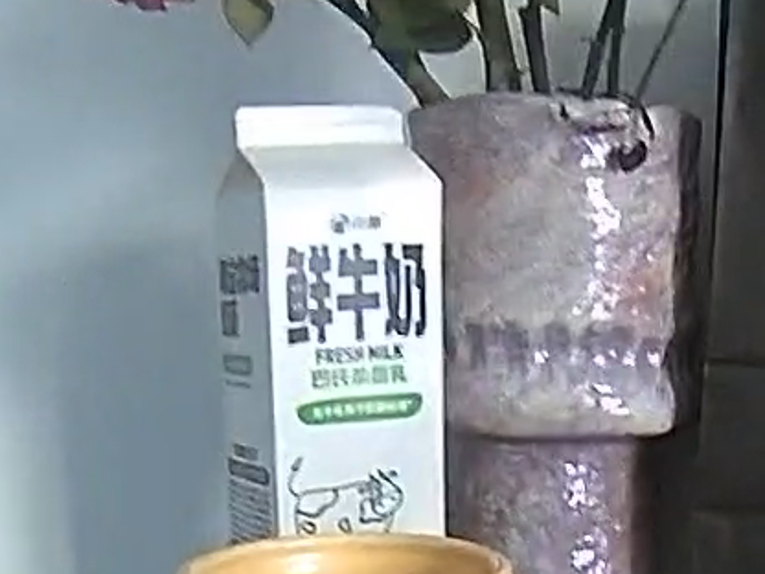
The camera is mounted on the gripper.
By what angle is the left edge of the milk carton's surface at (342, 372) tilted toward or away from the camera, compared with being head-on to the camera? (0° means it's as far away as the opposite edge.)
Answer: Toward the camera by 21 deg
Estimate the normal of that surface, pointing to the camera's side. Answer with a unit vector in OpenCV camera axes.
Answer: [0.38, -0.02, -0.92]
